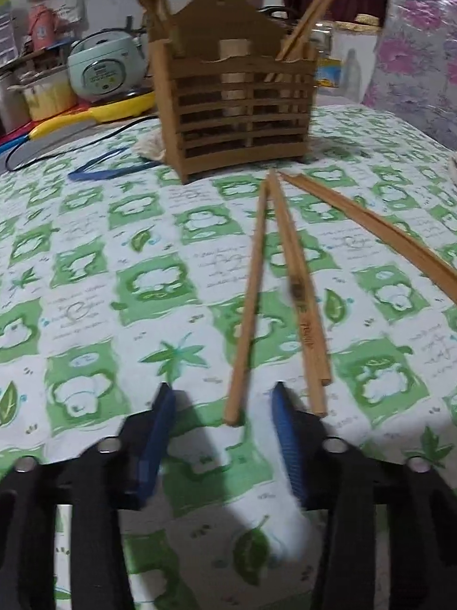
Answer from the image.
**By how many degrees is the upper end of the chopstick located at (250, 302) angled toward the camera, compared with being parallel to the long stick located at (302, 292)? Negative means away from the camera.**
0

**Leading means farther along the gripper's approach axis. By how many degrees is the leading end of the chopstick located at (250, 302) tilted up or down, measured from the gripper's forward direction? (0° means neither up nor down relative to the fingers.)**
up by 39 degrees

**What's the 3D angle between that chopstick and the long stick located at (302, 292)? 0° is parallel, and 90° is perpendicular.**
9 degrees

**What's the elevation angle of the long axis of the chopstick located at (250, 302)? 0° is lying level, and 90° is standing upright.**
0 degrees

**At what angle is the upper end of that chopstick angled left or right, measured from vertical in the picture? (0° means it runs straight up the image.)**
right by 8 degrees

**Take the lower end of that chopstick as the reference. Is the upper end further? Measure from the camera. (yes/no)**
yes

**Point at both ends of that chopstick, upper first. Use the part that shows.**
(266, 180) and (231, 425)

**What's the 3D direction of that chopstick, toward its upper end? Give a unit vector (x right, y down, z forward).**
[0.15, -0.77, 0.62]

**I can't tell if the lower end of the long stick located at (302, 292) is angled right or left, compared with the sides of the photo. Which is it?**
right

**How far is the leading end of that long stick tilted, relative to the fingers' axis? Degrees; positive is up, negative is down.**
38

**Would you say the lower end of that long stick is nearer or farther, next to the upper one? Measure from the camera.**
nearer

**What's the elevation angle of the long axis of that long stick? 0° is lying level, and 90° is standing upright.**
1 degree

